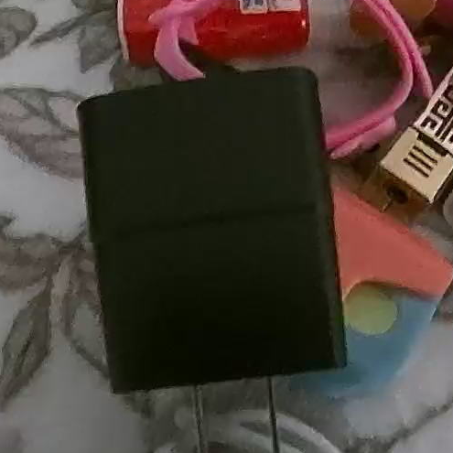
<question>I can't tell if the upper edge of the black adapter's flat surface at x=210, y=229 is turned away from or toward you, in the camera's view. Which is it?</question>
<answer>away</answer>
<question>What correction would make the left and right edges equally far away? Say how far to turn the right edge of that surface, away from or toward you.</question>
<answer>turn it 6 deg away from me</answer>
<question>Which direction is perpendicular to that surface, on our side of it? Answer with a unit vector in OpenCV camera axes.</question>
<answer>[-0.07, -0.19, -0.98]</answer>
